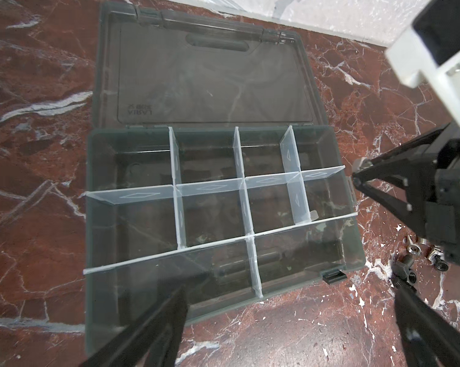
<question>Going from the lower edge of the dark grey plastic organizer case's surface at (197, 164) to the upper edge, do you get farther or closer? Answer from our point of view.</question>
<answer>Farther.</answer>
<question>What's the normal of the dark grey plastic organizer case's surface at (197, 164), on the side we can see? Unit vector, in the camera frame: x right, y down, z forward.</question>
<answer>x=0.06, y=-0.26, z=-0.96</answer>
